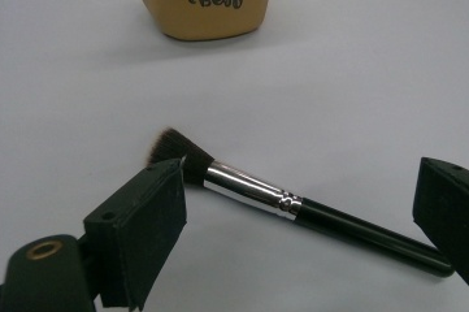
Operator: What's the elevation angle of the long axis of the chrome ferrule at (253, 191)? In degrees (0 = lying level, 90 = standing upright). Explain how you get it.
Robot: Ends: left (206, 172); right (299, 209)
Axis, right to left (right, down, forward): [-0.91, -0.36, 0.23]
Up: [0.00, -0.54, -0.84]
Result: 0°
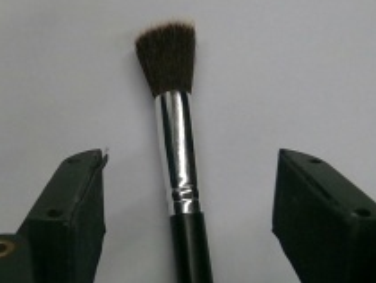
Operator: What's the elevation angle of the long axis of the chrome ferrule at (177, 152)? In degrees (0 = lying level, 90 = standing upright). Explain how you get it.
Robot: Ends: upper (170, 91); lower (185, 213)
Axis, lower to upper (right, down, forward): [-0.12, -0.92, 0.37]
Up: [0.15, -0.40, -0.91]
Result: 1°
